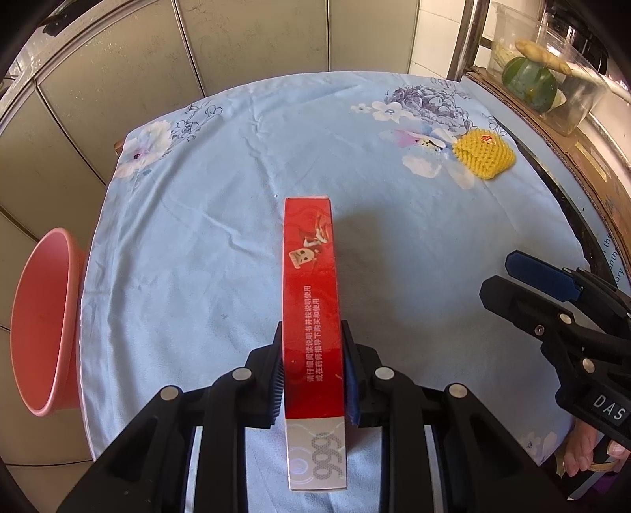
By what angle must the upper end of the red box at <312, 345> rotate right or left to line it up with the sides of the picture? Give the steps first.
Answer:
Ends: upper <307, 196>; lower <318, 491>
Result: Turn it 2° right
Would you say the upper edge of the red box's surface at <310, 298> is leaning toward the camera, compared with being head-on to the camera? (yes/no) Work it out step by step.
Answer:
Normal (right, down, forward): (0.04, -0.44, -0.90)
Result: No
